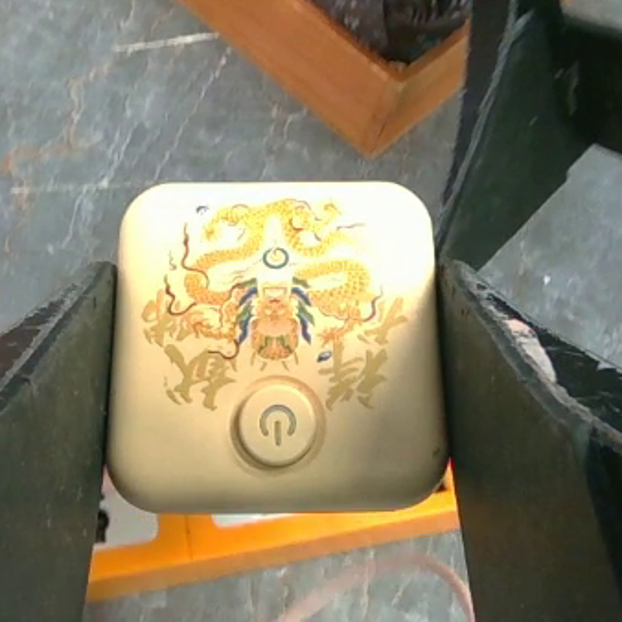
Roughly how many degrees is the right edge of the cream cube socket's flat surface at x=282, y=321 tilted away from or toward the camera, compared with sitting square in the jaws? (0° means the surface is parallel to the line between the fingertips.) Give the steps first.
Normal (right, down, forward): x=0.01, y=-0.07, z=-1.00
Line between the fingertips: x=1.00, y=-0.01, z=0.03
Result: 1° toward
